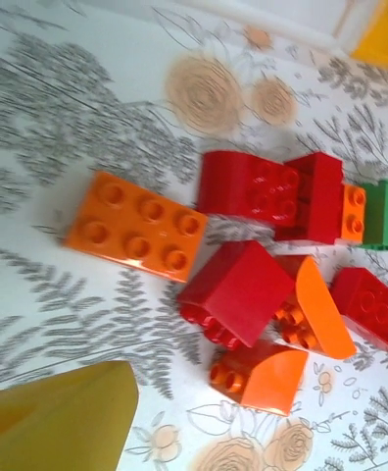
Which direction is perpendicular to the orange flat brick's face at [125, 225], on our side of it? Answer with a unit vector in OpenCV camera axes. (0.38, -0.06, -0.92)
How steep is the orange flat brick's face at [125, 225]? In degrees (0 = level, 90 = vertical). 1 deg.
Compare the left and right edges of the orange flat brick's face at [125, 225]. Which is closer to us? Left.
